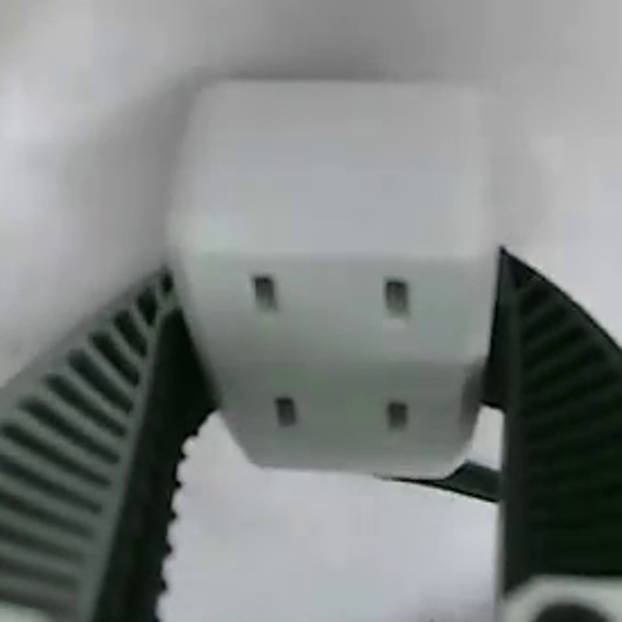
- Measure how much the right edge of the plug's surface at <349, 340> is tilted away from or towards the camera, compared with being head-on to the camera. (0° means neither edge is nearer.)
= 8 degrees towards
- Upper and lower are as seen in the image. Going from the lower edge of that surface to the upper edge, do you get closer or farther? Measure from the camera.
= Closer
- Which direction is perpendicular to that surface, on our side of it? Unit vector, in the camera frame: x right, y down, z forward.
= [-0.10, 0.81, -0.57]
